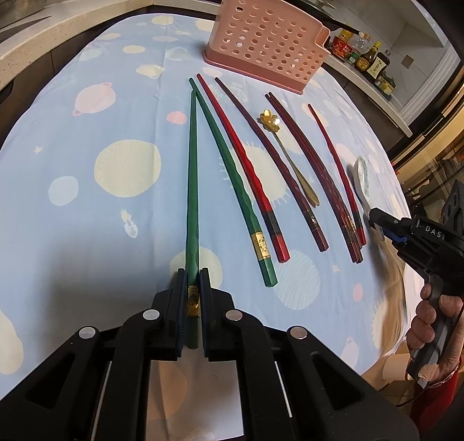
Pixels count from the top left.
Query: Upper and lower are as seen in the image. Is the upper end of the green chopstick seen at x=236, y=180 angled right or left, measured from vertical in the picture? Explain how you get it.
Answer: Ends: upper x=190, y=78; lower x=272, y=286
Result: Left.
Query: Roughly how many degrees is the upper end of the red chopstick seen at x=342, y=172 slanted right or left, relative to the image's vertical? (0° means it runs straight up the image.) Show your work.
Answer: Ends: upper x=308, y=104; lower x=363, y=245
Result: 21 degrees left.
